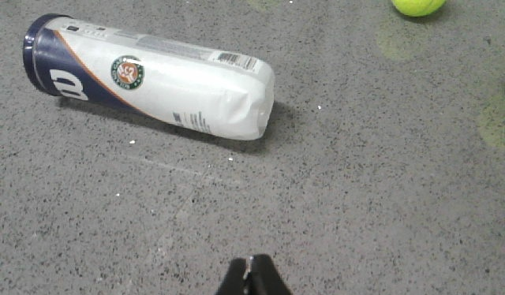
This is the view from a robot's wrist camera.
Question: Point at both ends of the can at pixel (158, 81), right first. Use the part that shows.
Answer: (271, 107) and (23, 48)

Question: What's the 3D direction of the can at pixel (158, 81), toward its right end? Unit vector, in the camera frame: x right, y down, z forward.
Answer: x=0.96, y=0.24, z=-0.17

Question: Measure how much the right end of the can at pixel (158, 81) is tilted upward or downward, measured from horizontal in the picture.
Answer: downward by 13 degrees

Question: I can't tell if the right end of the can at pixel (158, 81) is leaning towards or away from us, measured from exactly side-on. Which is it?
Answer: towards us

